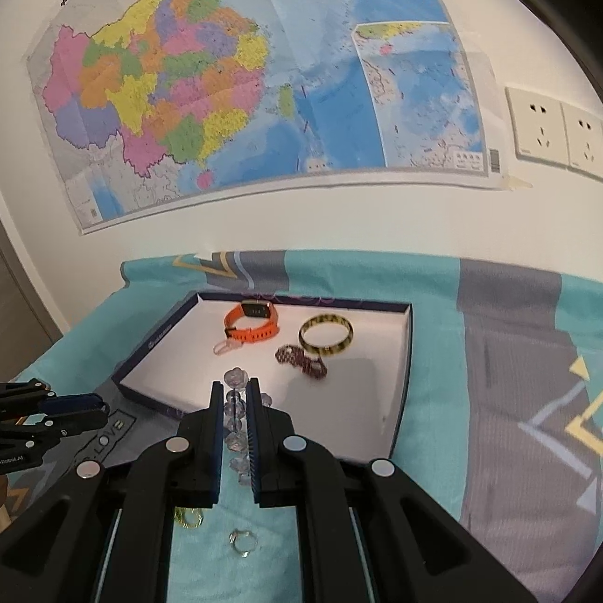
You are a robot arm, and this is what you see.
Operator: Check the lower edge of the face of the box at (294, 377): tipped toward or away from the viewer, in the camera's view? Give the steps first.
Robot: Normal (right, down, forward): (-0.15, -0.82, -0.56)
Result: Toward.
